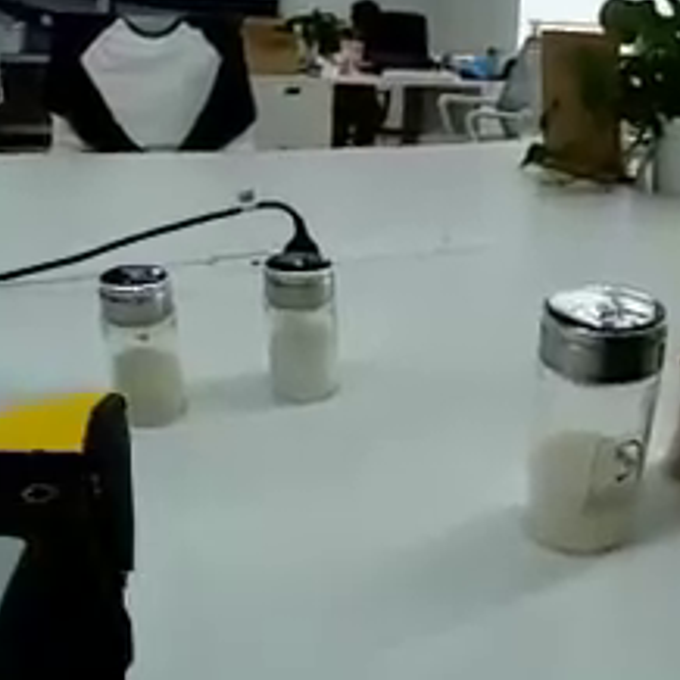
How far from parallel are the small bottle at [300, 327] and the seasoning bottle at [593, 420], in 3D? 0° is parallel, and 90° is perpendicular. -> 3 degrees
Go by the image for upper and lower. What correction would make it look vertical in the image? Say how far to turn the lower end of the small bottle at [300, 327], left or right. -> turn it 5 degrees left
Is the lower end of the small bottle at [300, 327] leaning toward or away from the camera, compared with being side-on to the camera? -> away
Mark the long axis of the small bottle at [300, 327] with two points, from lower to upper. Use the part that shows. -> [307, 401] and [295, 253]
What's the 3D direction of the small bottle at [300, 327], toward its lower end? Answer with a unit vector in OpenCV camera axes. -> x=0.05, y=0.91, z=0.41
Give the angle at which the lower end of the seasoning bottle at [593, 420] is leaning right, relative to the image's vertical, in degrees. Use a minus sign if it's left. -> -8
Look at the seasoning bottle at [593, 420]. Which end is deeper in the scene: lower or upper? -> lower
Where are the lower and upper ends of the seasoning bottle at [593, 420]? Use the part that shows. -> [572, 553] and [609, 285]
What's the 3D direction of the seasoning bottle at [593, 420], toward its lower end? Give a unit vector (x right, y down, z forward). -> x=-0.01, y=0.92, z=0.40
